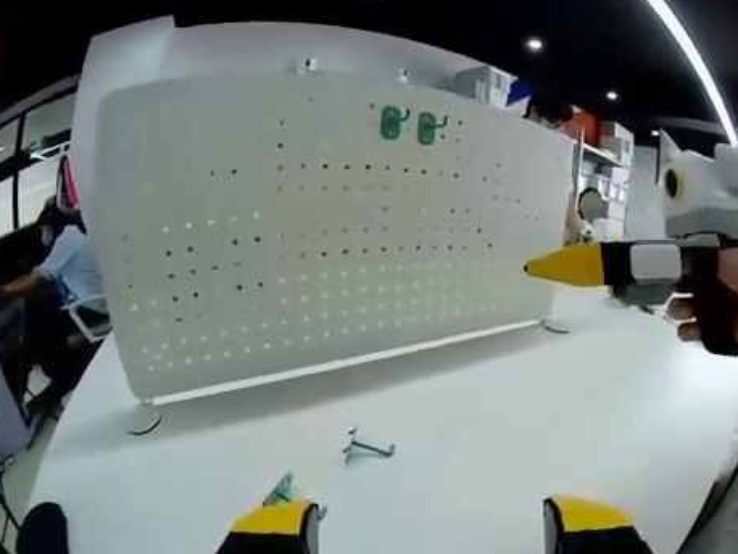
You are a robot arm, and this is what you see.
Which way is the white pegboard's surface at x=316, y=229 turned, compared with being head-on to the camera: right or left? right
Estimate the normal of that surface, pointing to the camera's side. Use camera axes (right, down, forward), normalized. [0.39, 0.24, -0.89]
